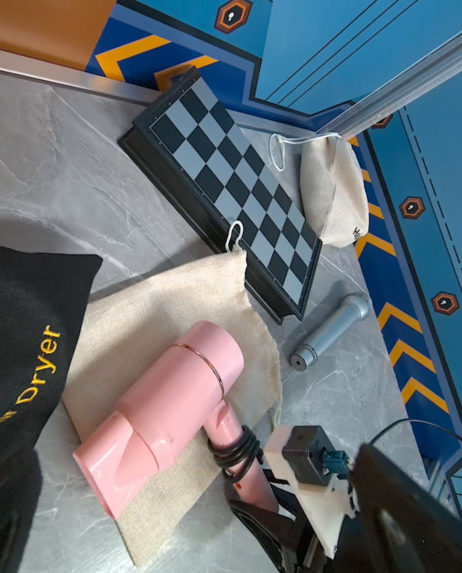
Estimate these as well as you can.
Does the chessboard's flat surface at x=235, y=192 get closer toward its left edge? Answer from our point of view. Yes
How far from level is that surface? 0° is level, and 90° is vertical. 0 degrees
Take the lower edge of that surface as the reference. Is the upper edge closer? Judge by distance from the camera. No
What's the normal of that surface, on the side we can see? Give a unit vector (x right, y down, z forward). (0.69, -0.23, -0.69)
